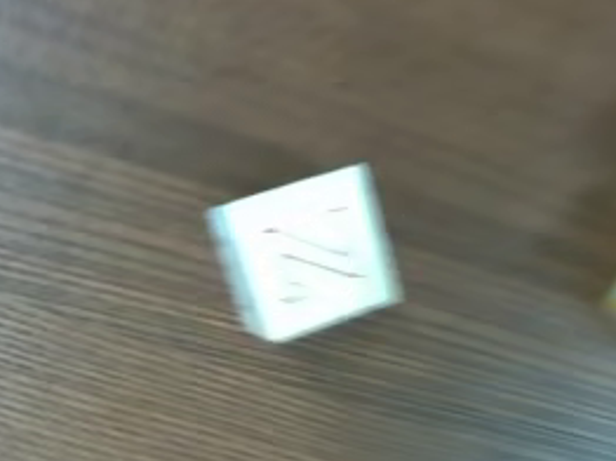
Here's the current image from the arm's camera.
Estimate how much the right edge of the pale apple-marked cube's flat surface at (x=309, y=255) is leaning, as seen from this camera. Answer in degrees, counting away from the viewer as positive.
9
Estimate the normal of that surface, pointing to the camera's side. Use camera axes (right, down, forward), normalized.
(0.16, 0.00, -0.99)
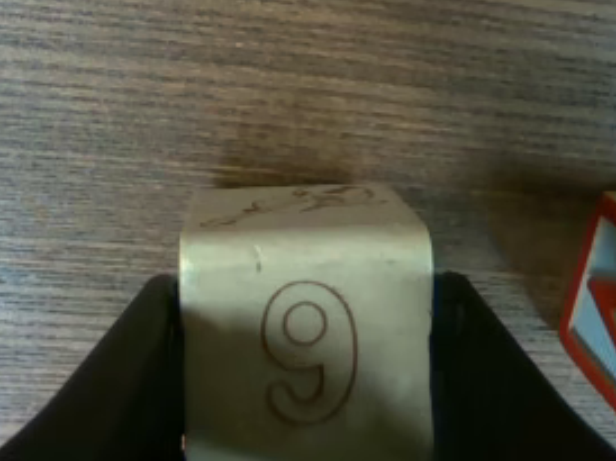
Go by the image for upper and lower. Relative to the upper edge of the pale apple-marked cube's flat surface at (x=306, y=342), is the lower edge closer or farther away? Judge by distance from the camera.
farther away
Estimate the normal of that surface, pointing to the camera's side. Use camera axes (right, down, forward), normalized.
(0.07, 0.23, -0.97)
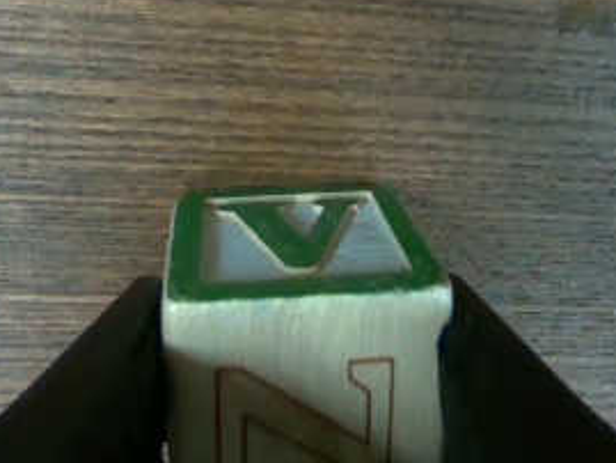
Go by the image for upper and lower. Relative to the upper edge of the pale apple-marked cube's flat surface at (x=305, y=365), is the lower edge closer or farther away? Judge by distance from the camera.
farther away
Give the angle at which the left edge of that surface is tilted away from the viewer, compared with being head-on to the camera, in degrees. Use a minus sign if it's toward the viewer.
-7
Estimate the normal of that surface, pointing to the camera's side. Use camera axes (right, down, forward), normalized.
(0.10, 0.39, -0.92)
